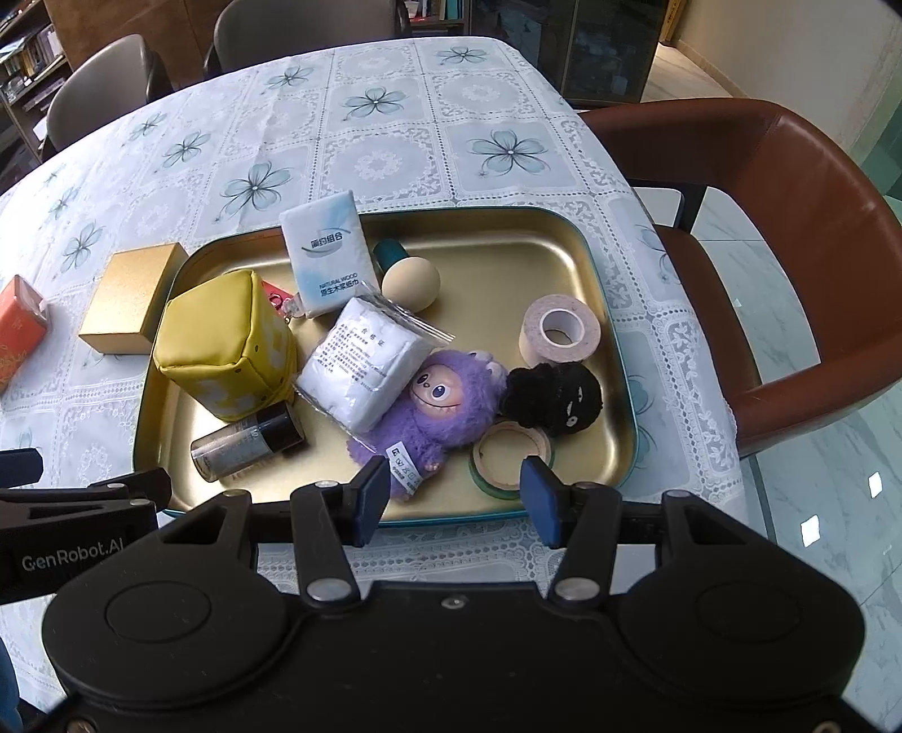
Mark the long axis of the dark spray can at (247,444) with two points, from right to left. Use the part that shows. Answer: (299,419) and (195,469)
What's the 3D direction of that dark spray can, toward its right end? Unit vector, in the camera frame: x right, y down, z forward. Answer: (0.89, -0.41, 0.19)
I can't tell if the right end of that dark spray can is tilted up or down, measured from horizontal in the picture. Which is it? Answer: up
